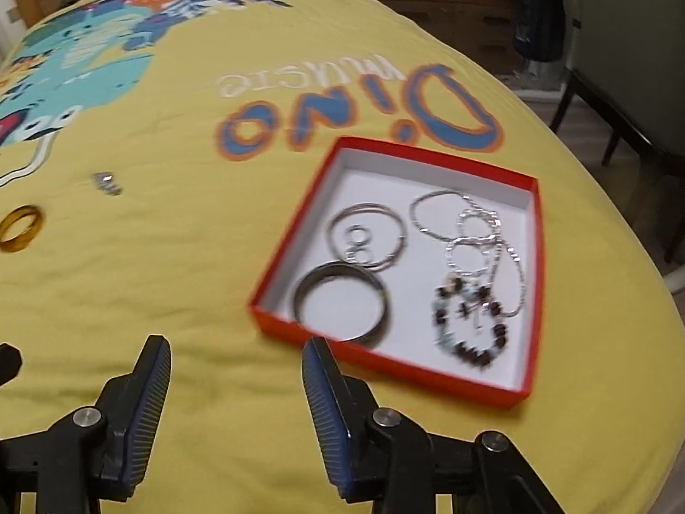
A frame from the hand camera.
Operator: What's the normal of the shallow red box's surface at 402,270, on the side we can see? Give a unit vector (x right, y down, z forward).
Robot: (-0.02, -0.61, -0.79)
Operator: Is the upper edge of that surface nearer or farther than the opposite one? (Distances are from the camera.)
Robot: Farther
